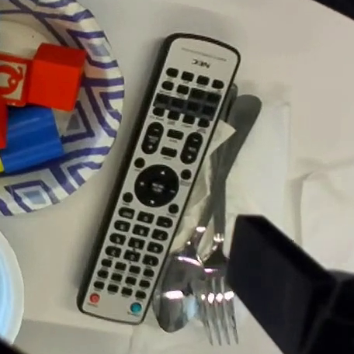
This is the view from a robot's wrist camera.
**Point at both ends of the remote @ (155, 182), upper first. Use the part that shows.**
(206, 37) and (107, 321)

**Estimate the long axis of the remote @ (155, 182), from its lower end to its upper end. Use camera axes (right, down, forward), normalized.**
x=0.32, y=-0.94, z=-0.11

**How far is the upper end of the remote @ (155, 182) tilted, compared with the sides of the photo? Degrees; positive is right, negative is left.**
19

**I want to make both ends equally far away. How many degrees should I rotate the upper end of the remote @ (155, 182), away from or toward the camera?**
turn it 8° away from the camera

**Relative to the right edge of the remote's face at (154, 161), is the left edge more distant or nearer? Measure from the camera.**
nearer

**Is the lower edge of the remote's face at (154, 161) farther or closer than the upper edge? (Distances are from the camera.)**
farther

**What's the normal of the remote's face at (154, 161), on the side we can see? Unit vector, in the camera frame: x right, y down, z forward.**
x=0.33, y=0.23, z=-0.91

